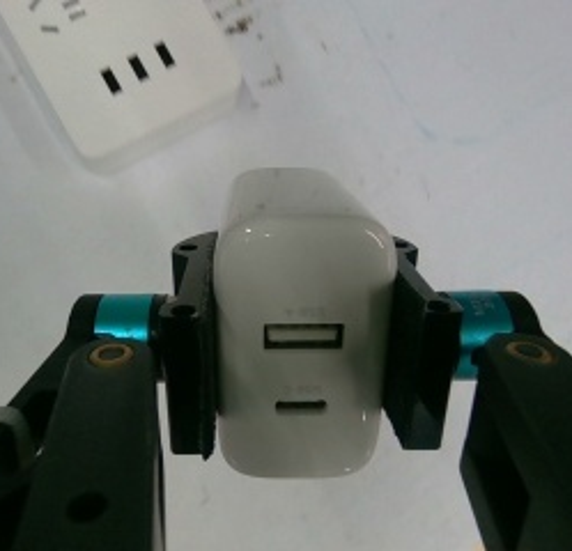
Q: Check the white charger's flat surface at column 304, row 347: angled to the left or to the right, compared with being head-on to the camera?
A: Right.
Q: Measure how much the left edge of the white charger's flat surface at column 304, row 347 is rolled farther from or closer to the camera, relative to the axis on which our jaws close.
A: 0 deg.
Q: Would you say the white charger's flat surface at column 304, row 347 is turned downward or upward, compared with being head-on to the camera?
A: Down.
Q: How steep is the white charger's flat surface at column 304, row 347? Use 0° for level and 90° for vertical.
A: 19 deg.
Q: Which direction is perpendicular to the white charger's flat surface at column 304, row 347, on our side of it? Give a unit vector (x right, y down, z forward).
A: x=0.10, y=0.28, z=-0.95
